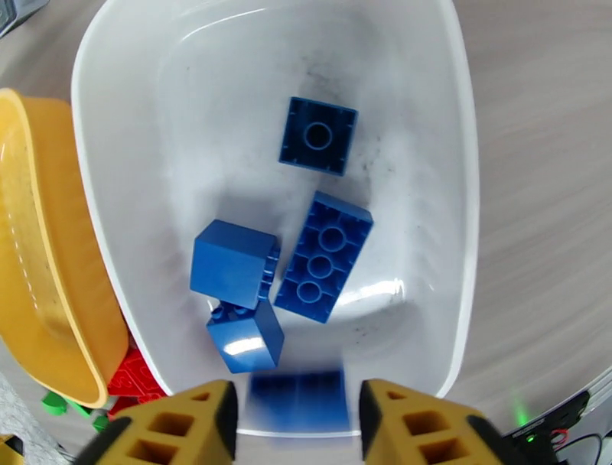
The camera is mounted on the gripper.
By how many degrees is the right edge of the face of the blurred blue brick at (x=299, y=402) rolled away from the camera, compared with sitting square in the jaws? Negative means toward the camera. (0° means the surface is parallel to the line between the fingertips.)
-7
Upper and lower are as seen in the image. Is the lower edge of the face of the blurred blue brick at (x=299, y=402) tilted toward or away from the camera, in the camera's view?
Toward.
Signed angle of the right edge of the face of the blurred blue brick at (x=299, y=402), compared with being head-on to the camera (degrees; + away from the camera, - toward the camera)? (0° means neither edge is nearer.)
-10
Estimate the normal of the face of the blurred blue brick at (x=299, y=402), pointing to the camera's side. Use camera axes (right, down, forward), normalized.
x=-0.13, y=-0.88, z=-0.46
